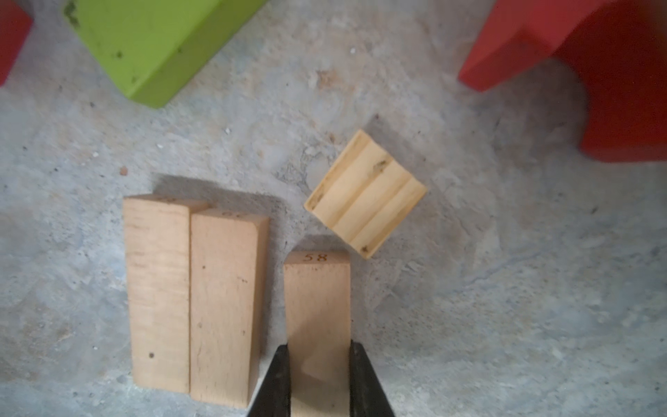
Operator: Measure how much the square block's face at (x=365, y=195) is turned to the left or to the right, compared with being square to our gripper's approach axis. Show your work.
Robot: Normal (right, down, forward): [-0.01, 0.15, -0.99]
Fingers: [-0.05, -0.39, 0.92]
Result: 4 deg left
